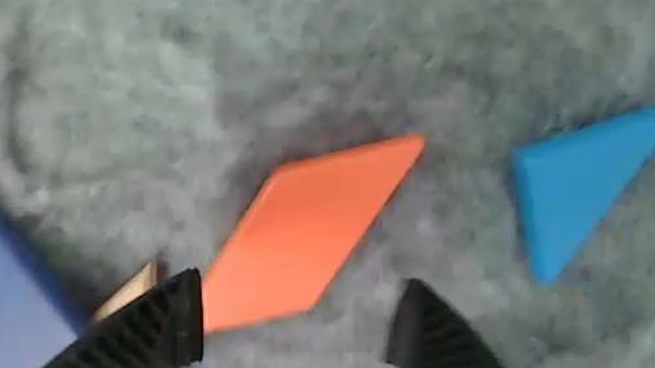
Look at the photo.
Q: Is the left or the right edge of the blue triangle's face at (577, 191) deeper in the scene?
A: right
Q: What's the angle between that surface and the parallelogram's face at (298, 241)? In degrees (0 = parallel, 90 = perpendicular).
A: 2°
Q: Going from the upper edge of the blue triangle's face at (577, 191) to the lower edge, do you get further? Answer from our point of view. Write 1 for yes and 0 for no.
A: 1
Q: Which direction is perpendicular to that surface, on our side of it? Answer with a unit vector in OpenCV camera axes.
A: [0.14, 0.29, -0.95]
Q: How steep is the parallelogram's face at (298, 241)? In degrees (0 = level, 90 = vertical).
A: 3°
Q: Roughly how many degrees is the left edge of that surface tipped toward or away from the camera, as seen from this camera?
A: toward by 6°
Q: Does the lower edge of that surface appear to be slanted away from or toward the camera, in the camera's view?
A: away
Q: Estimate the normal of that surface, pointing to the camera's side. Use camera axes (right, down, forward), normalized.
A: [0.14, 0.33, -0.93]
